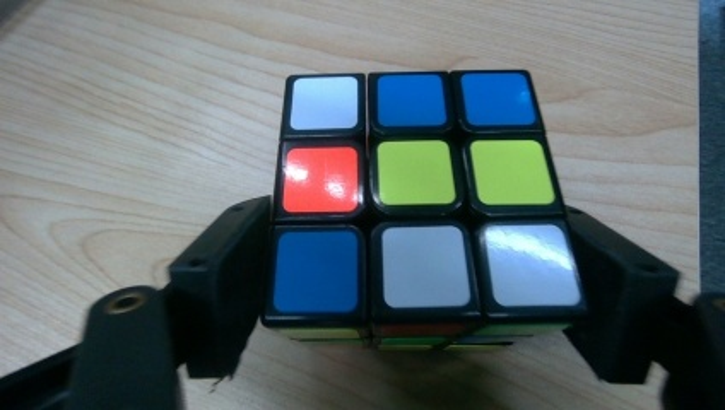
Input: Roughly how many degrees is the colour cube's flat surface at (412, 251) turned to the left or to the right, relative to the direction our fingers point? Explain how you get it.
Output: Normal (right, down, forward): x=-0.04, y=-0.38, z=-0.93
Fingers: x=-0.01, y=-0.30, z=0.96
Result: left by 4°
